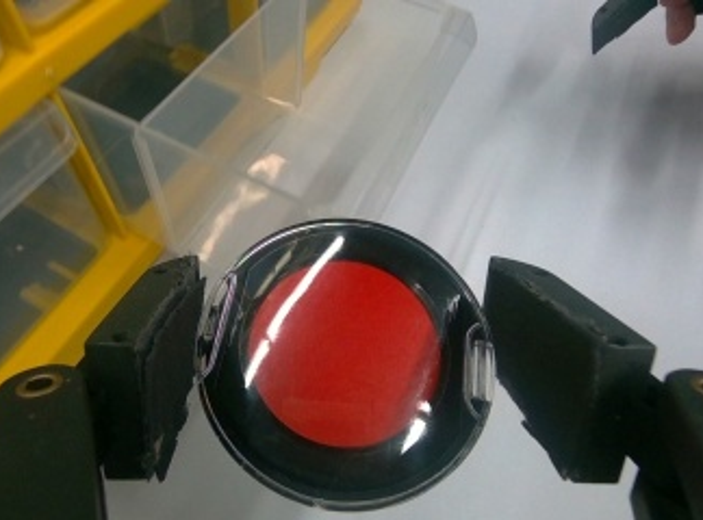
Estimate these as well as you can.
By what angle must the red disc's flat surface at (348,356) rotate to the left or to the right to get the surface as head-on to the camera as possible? turn it to the left by 6 degrees
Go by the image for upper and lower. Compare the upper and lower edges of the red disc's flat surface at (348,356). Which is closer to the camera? the lower edge
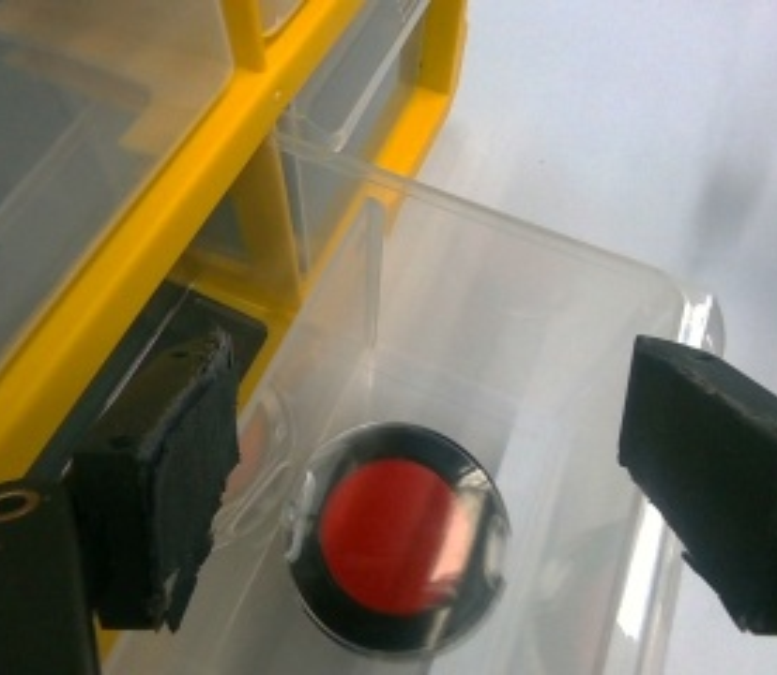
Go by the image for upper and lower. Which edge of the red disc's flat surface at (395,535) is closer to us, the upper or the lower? the lower edge
